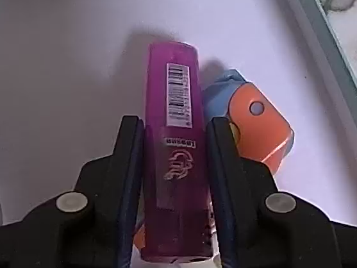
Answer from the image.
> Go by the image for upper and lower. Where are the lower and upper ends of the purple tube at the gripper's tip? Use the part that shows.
(176, 262) and (174, 41)
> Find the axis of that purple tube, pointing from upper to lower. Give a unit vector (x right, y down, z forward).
x=0.01, y=0.92, z=-0.40
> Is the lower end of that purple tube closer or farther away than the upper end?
Closer.
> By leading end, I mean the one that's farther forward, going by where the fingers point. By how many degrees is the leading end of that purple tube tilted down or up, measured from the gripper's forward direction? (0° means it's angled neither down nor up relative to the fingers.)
Up by 36°.
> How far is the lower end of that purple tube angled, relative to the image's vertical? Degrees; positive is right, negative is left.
0
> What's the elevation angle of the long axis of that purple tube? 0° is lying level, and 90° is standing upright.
17°.
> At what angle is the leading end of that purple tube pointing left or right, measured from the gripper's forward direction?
0°.
